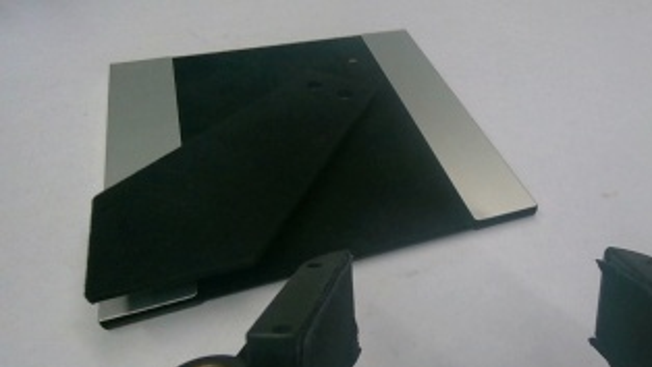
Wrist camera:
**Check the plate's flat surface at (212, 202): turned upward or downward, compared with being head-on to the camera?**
Up.

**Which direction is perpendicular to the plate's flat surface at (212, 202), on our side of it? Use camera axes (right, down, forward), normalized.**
x=-0.05, y=-0.75, z=-0.66

